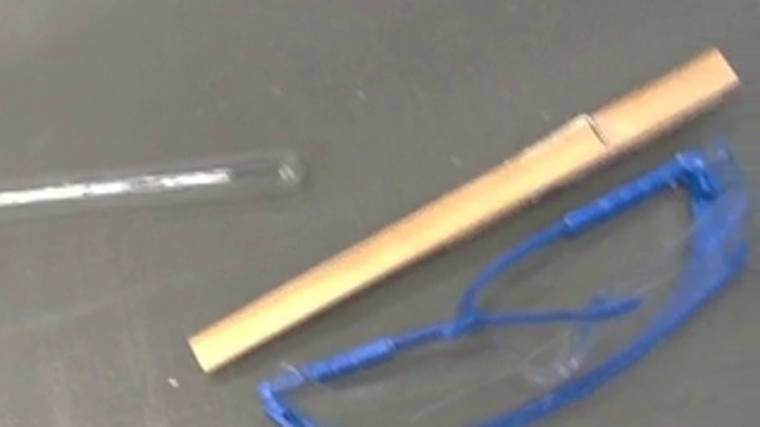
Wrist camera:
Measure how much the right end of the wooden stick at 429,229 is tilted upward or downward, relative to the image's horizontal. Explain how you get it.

Ends: right 731,65; left 194,356
Result: 28° upward

